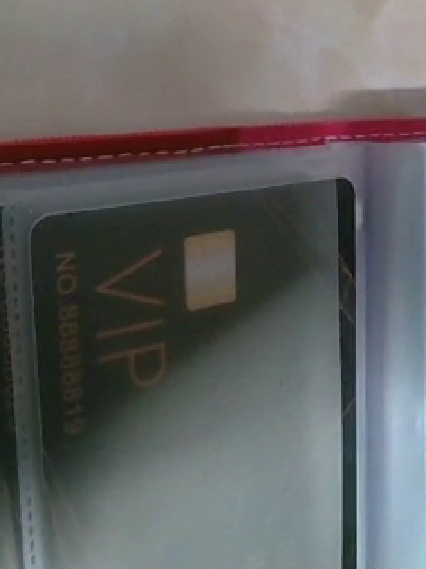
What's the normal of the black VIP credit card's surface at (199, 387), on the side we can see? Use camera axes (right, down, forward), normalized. [0.49, 0.26, -0.83]
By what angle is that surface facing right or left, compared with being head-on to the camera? 31° right
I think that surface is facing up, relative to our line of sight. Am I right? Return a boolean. False
